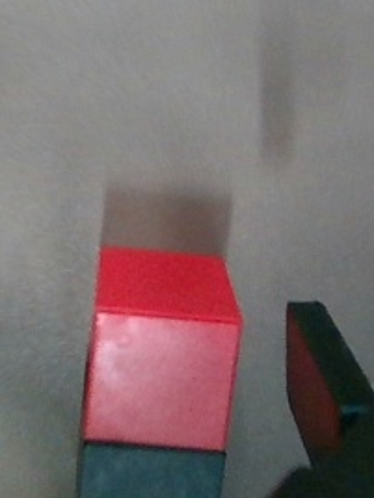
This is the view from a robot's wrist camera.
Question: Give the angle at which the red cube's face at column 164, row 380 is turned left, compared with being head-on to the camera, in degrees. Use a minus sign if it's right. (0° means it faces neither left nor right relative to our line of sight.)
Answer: -3

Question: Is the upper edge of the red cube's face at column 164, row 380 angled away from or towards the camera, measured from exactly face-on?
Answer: Towards.

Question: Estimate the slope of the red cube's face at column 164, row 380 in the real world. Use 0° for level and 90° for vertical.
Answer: 4°.

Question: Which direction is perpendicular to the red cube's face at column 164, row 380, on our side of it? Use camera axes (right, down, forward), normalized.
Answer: x=0.07, y=0.34, z=-0.94

